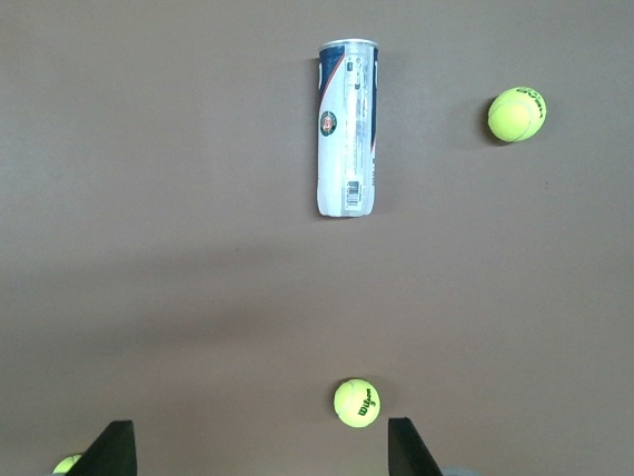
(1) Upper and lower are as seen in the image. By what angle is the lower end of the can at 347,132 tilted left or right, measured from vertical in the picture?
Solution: 3° left
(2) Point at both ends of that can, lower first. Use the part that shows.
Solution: 343,216 and 352,39
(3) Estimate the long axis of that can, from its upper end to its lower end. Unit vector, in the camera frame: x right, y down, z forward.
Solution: x=-0.04, y=0.99, z=0.12
